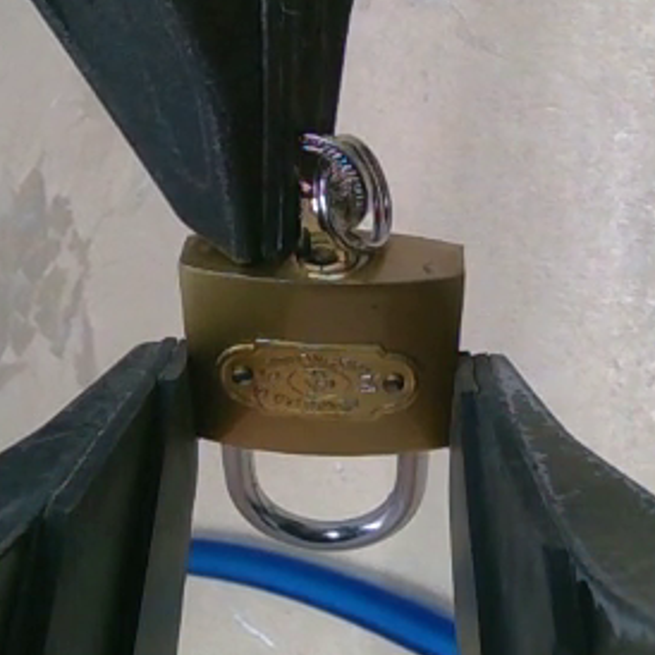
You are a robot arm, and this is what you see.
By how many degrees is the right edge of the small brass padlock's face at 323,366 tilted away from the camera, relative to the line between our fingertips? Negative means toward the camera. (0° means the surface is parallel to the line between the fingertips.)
-4
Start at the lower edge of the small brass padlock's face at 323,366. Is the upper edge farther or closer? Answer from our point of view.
Closer
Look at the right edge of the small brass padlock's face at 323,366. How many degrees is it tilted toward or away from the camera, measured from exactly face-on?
Toward by 7 deg
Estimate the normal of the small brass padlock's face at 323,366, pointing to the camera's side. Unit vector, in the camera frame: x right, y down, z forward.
(-0.10, 0.47, -0.88)
